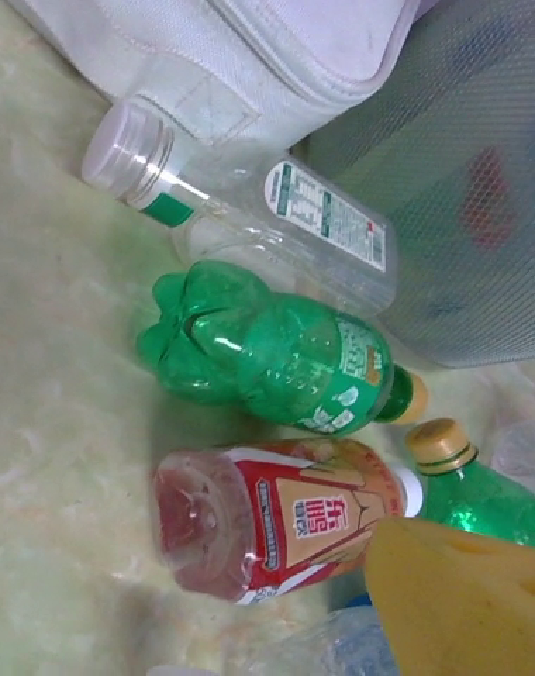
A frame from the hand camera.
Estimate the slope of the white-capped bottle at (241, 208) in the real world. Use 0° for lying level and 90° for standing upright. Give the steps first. Ends: right (405, 279); left (90, 144)
Axis, left to right (right, down, forward): (0.82, 0.32, 0.48)
Up: (0.72, -0.26, -0.65)
Result: 11°
